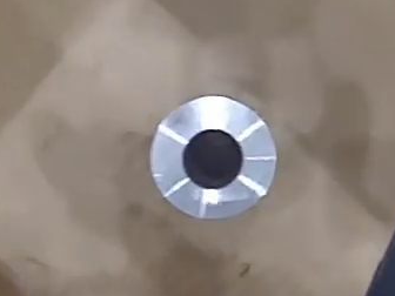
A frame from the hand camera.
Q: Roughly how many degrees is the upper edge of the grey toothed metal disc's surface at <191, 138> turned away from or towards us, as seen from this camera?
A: 4 deg towards us.
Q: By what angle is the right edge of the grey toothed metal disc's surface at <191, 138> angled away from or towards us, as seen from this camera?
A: 7 deg towards us.
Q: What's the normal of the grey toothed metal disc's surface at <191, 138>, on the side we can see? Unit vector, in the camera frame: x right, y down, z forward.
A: x=-0.11, y=0.09, z=-0.99
